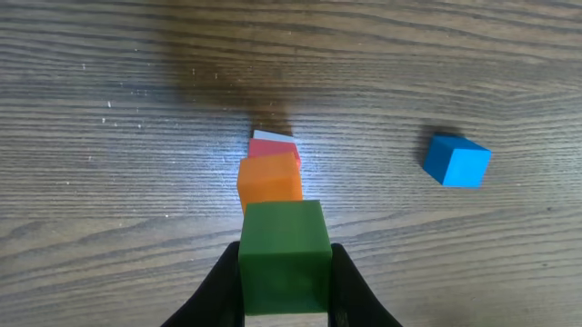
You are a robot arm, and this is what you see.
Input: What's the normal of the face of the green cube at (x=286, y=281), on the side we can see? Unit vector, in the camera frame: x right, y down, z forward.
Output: [-0.01, 0.25, -0.97]
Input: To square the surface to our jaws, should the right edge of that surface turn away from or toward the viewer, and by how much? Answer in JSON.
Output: {"turn": "none", "degrees": 0}
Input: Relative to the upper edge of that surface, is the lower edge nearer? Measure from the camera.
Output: no
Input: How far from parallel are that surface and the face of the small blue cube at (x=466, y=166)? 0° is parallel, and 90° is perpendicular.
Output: 8°
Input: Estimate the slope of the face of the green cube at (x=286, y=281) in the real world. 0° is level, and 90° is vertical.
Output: 10°
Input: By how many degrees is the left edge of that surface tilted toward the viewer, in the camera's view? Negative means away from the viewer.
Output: -2
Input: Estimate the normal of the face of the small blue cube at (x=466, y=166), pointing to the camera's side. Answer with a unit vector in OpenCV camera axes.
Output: [0.06, 0.37, -0.93]
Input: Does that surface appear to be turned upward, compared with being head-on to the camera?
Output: no
